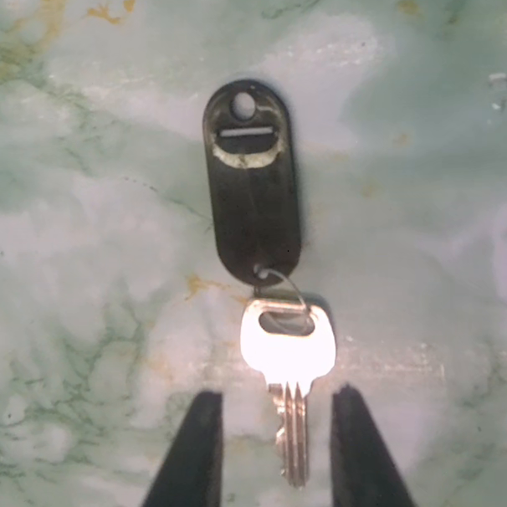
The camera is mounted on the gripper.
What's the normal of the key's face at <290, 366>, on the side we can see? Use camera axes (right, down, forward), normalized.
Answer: [-0.28, 0.45, -0.85]
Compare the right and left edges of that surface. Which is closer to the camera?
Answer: the right edge
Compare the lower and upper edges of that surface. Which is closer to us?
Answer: the upper edge
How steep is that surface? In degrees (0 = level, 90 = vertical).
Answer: 2°
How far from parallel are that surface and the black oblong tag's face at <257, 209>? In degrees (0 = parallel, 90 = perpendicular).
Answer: 2°
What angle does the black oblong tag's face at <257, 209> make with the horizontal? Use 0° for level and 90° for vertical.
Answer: 4°
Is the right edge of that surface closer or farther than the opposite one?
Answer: closer
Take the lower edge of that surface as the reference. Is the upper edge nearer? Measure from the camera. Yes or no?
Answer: yes
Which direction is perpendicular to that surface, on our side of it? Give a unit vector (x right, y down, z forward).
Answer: [-0.26, 0.48, -0.84]
